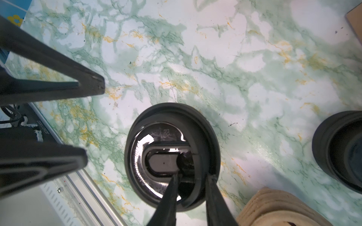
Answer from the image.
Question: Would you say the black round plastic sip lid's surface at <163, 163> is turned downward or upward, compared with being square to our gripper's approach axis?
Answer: Up.

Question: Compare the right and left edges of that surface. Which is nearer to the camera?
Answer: Right.

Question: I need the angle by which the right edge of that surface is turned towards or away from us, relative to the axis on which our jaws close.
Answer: Towards by 20 degrees.

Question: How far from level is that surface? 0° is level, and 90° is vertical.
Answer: 5 degrees.

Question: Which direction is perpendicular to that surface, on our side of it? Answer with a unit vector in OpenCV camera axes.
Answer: (-0.40, 0.05, -0.91)

